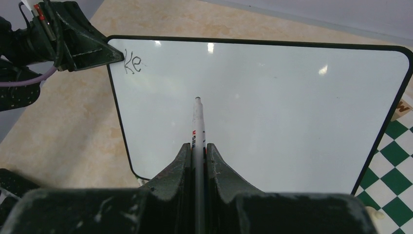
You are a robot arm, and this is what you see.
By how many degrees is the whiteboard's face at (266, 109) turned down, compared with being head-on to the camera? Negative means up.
24

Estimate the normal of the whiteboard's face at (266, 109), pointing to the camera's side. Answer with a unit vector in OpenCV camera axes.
[-0.27, 0.43, -0.86]

